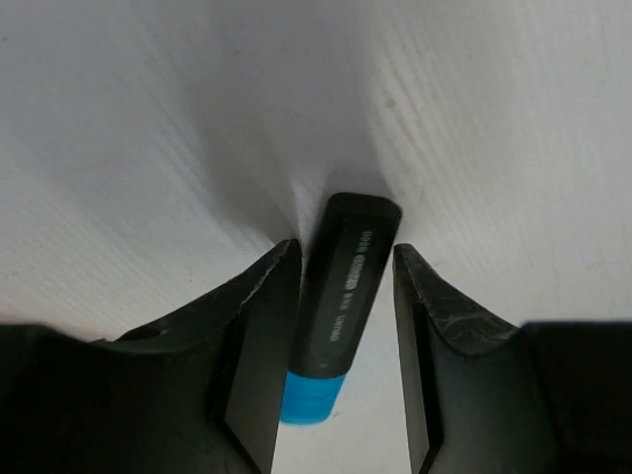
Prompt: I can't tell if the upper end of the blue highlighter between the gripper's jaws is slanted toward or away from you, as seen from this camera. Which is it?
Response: toward

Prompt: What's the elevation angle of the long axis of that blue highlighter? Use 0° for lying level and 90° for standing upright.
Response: 10 degrees

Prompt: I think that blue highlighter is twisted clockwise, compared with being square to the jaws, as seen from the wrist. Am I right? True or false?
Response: true

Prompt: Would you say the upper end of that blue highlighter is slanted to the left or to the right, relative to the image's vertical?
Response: right

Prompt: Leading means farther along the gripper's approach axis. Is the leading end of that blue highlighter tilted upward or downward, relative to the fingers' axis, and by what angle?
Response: up by 62 degrees

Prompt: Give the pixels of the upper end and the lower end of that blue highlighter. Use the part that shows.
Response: column 364, row 192 and column 304, row 428

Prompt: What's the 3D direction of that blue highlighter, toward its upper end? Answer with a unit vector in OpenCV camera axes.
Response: x=0.19, y=-0.86, z=-0.47

